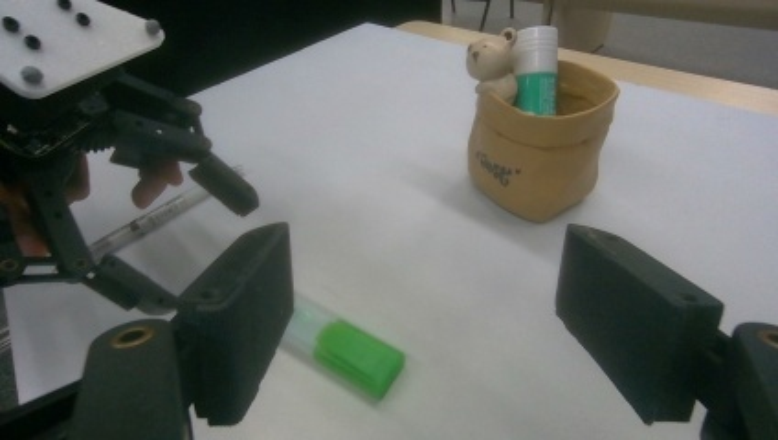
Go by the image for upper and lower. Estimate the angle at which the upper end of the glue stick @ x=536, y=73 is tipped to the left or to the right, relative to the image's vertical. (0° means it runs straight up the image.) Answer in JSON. {"direction": "left", "degrees": 2}
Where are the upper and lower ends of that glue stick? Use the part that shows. x=535, y=26 and x=537, y=116
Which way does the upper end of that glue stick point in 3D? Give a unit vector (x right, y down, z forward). x=-0.08, y=-0.99, z=-0.15
